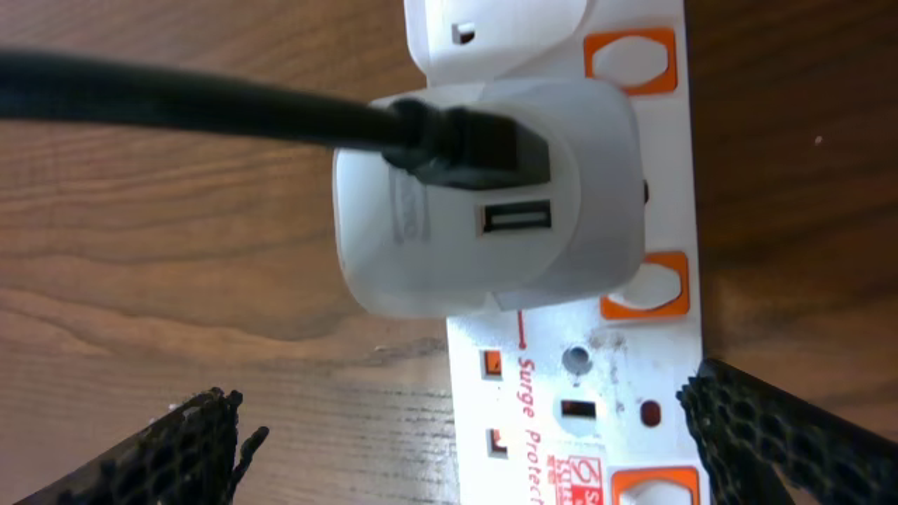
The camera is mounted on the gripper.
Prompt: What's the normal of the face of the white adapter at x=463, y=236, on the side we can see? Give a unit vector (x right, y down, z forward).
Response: [-0.36, 0.10, -0.93]

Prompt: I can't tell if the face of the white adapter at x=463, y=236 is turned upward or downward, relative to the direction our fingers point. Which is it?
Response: upward

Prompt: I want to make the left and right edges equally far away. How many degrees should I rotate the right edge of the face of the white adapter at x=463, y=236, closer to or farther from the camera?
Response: turn it 19° farther from the camera

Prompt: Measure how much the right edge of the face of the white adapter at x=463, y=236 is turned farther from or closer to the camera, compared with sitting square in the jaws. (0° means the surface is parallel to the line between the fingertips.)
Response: 21° closer to the camera

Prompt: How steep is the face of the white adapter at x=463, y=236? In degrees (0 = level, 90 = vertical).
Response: 1°

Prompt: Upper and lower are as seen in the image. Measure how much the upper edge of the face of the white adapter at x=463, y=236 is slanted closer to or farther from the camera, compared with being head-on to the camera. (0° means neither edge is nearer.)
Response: 4° closer to the camera

